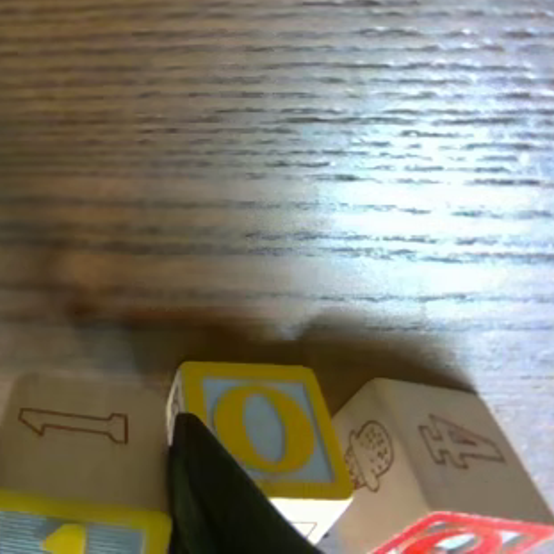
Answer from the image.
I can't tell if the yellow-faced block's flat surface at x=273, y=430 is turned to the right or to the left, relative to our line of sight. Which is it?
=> to the right
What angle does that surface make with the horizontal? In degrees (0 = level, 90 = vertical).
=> 87 degrees
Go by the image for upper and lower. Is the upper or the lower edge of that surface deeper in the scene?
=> the upper edge
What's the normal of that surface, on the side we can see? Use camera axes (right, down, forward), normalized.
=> (0.24, -0.68, -0.69)
